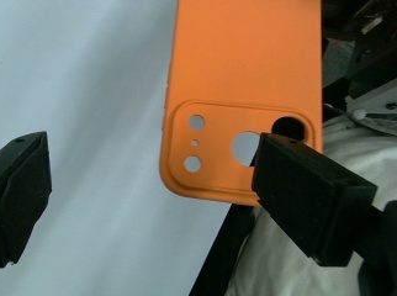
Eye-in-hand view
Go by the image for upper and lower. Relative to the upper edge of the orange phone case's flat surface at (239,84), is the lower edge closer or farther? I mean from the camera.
Closer.
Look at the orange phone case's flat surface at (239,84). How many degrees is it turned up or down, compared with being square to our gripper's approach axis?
Up by 29°.
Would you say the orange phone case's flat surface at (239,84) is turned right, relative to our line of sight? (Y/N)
Y
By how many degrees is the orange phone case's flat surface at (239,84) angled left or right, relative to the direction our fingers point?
Left by 6°.
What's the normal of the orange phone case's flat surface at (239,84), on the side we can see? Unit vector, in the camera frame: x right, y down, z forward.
[0.14, -0.20, -0.97]
